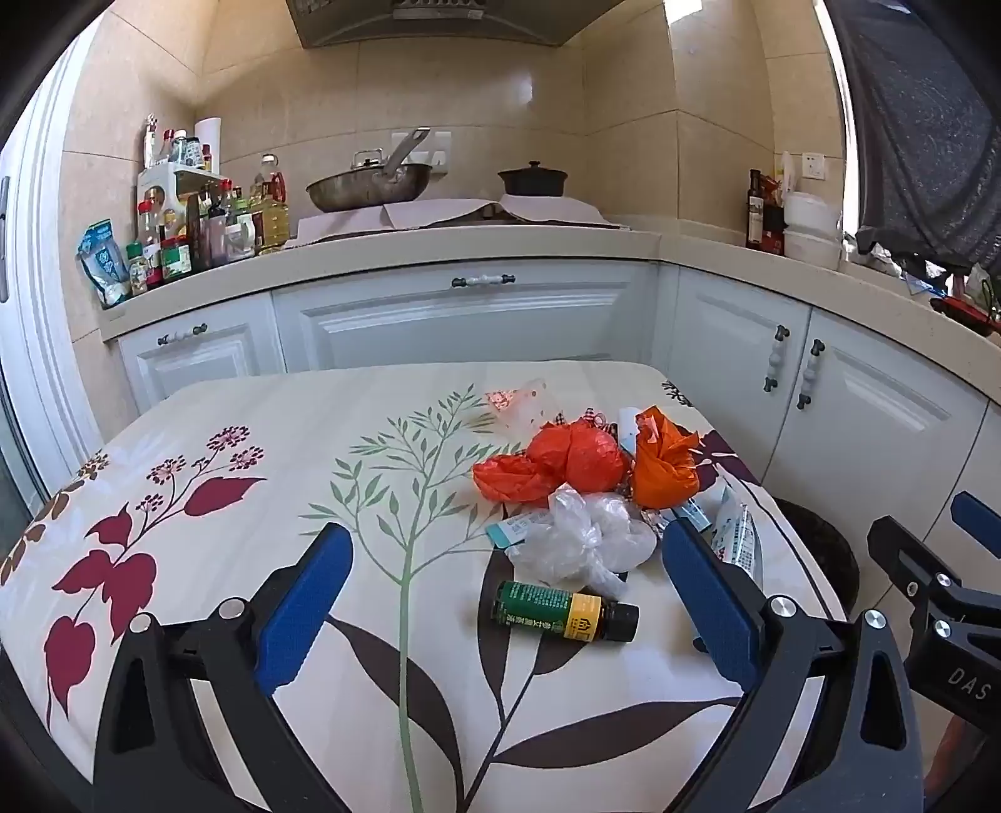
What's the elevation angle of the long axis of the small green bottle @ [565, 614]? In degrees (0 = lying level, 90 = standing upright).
6°

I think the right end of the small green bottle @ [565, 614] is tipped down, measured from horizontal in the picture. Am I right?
yes

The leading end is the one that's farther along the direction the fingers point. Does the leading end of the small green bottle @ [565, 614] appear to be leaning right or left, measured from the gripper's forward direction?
left

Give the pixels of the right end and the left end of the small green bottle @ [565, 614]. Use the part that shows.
[636, 628] and [495, 596]

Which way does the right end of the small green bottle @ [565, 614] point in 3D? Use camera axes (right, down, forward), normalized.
[0.95, 0.21, -0.23]

